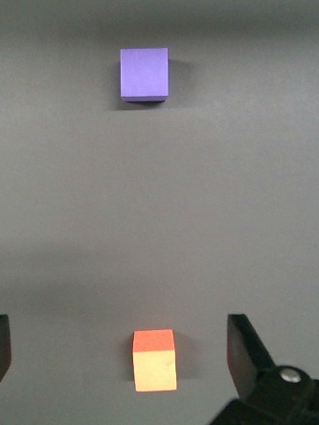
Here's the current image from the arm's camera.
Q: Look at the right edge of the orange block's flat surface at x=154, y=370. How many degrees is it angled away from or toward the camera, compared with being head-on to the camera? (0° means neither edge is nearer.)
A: 4 degrees away
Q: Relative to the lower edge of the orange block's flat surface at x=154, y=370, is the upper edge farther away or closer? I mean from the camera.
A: closer
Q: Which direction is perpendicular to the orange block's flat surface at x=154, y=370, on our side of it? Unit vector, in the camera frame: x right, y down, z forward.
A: x=0.07, y=0.16, z=-0.99
